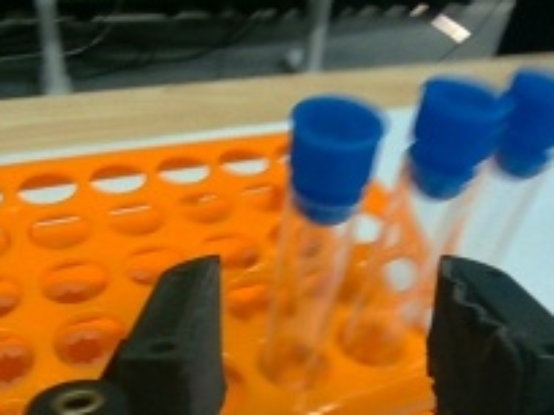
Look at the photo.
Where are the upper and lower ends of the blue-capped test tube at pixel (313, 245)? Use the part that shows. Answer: (344, 97) and (283, 388)
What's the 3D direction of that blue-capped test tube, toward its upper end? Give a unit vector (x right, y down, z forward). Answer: (0.10, -0.72, -0.69)
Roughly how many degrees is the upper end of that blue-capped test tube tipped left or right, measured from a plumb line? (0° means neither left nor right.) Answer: 0°
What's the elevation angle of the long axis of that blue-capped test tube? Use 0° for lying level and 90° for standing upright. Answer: 82°
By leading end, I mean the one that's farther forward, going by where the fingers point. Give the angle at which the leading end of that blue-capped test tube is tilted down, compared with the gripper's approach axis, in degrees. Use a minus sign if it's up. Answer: 57
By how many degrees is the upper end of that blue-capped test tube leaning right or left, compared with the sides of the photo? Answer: right by 12°
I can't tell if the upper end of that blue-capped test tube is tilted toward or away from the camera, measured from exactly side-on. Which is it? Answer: toward
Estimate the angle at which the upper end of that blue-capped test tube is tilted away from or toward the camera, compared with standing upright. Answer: toward by 8°
